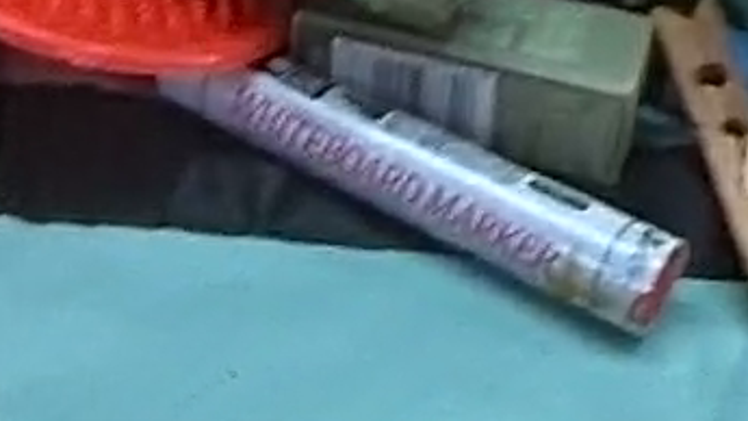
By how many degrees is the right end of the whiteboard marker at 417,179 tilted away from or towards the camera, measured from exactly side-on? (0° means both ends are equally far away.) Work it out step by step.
Ends: right 673,290; left 165,65
Axis, left to right (right, down, forward): [0.85, 0.38, -0.36]
Result: Towards by 20°.
